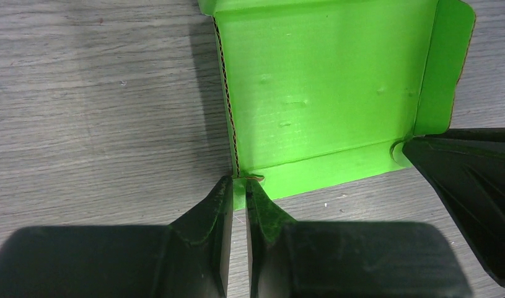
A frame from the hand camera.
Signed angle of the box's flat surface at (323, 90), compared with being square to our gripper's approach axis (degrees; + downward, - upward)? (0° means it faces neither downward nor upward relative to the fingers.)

-27

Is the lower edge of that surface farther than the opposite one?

Yes.

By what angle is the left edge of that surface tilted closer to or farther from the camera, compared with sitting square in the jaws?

Closer to the camera by 13°.

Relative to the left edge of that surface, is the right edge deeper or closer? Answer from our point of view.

Deeper.

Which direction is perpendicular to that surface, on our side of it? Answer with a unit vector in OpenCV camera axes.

x=0.25, y=0.38, z=-0.89

